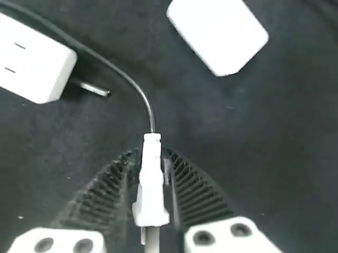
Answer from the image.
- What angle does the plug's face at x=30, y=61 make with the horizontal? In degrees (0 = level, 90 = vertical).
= 1 degree.
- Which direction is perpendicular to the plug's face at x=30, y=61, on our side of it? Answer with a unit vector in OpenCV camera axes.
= x=0.17, y=0.14, z=-0.98
